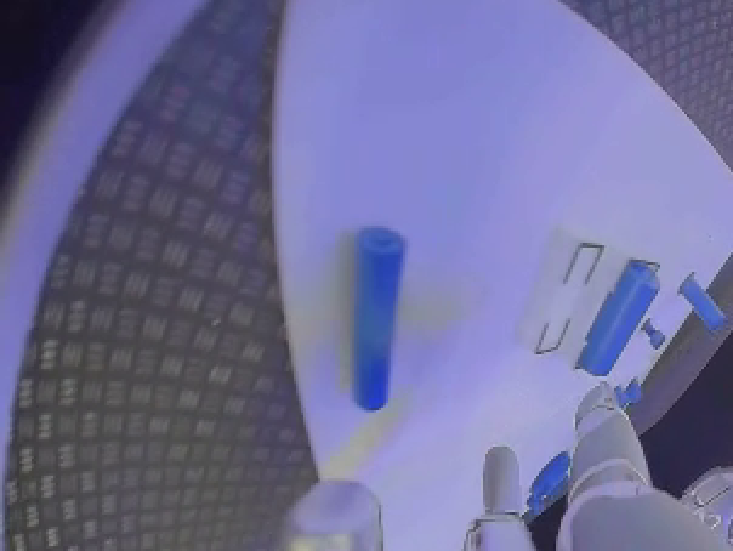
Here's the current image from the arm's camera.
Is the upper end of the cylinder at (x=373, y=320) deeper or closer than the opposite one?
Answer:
closer
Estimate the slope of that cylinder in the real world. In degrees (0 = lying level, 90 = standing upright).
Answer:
0 degrees
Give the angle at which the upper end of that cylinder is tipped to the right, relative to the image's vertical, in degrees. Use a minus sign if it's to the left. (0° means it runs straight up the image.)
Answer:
3
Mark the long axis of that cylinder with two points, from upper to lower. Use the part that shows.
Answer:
(x=381, y=227) and (x=371, y=411)
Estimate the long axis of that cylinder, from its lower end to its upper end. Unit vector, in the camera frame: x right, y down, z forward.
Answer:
(0.05, -0.87, -0.48)
